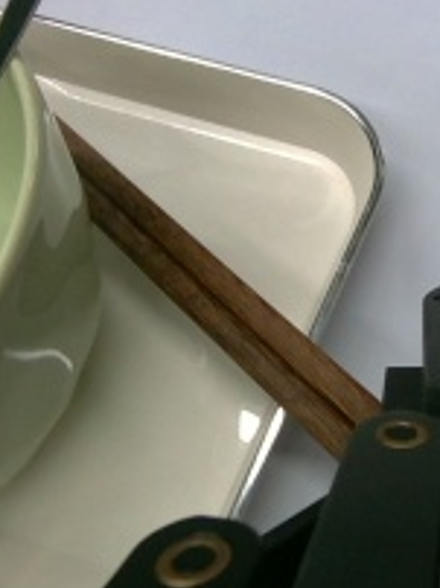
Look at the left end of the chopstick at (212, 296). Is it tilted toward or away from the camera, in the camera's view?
away from the camera

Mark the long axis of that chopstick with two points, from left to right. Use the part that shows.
(45, 137) and (358, 435)

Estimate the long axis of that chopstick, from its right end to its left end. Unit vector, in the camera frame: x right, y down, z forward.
x=-0.58, y=-0.58, z=0.57

